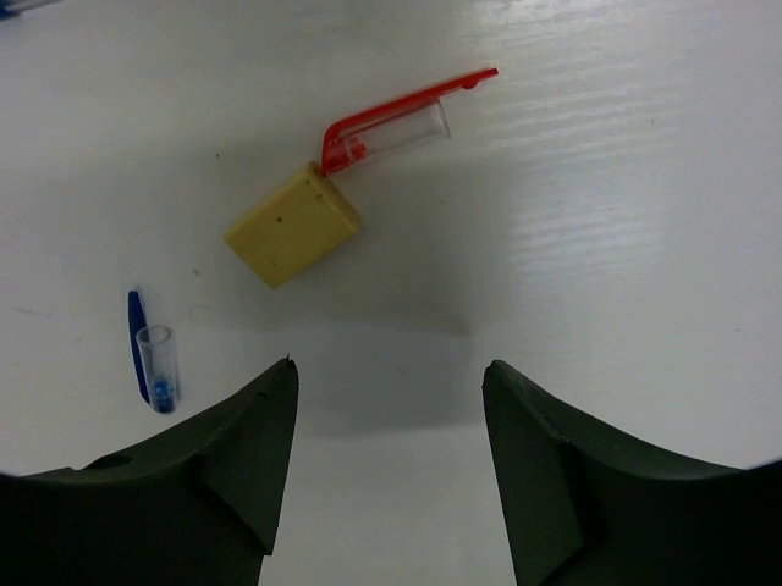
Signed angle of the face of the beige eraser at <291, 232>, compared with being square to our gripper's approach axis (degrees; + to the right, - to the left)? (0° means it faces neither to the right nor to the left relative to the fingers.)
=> -3
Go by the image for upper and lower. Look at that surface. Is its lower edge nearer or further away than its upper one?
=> Further away.
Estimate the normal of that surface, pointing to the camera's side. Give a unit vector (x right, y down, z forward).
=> x=-0.05, y=0.48, z=-0.87
